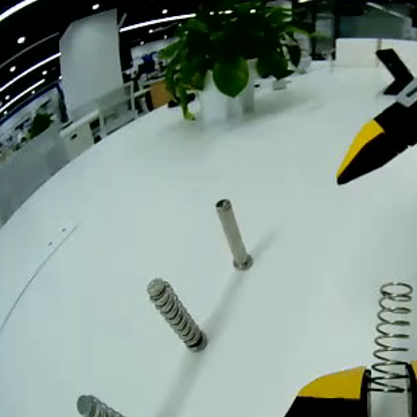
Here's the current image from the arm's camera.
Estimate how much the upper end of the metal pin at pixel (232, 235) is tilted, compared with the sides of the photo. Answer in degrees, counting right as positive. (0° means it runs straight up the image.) -19
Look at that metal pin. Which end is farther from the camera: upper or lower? Lower
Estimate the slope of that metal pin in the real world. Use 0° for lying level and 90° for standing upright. 90°
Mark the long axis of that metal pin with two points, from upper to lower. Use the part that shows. (221, 200) and (245, 269)
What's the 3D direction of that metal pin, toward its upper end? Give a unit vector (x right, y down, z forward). x=-0.31, y=-0.82, z=-0.49
